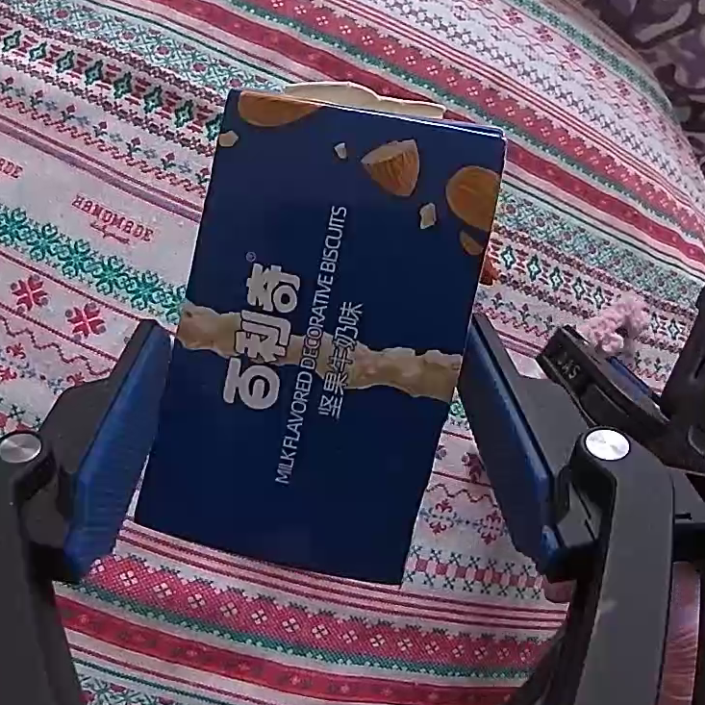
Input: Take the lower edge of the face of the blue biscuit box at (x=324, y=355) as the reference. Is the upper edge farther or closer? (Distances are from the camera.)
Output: closer
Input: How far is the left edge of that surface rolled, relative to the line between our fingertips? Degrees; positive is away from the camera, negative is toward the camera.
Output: 3
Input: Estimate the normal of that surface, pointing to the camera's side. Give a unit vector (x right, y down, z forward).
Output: (0.02, 0.16, -0.99)
